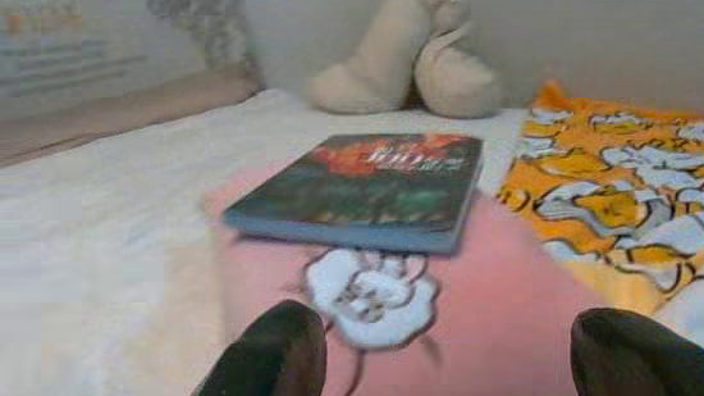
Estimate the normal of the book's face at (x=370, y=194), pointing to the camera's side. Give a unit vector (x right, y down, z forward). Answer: (-0.07, -0.93, -0.35)
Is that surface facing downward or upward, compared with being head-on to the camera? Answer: Up
